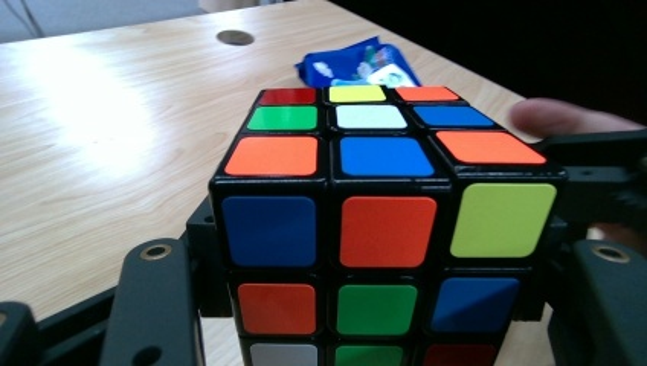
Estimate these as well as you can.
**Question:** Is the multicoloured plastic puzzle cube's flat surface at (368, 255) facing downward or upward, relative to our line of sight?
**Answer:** Down

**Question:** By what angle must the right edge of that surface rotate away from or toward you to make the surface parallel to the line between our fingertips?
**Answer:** Turn it 2 degrees away from me

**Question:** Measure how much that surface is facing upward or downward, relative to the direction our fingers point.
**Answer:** 11 degrees down

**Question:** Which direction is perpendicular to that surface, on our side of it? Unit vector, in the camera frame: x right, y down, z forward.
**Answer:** x=-0.03, y=0.48, z=-0.88

